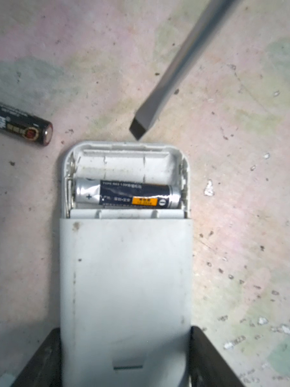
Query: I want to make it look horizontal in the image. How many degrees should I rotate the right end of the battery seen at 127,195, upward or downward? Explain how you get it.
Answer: Ends: right 180,198; left 74,191
Result: turn it 4 degrees up
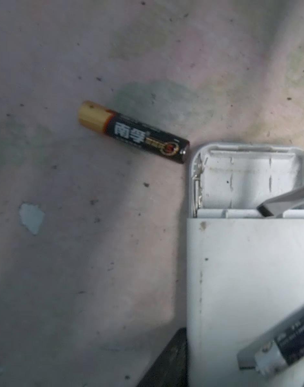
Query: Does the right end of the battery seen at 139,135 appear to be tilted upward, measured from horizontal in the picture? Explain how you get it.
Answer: Ends: right 187,154; left 78,110
Result: no
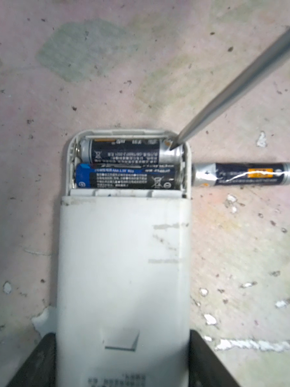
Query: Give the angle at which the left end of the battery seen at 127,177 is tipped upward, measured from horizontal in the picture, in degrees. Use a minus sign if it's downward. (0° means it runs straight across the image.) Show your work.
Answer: Ends: left 74,176; right 181,178
Result: 1
